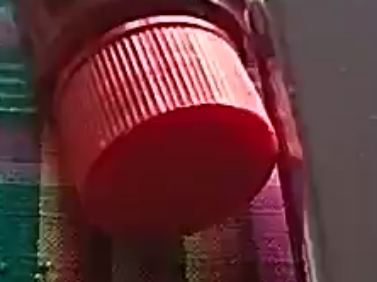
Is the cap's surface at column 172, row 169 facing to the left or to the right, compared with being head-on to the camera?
To the right.

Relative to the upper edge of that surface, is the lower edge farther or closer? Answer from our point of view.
Farther.

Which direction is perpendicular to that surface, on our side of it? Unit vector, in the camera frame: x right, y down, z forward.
[0.27, 0.68, -0.68]

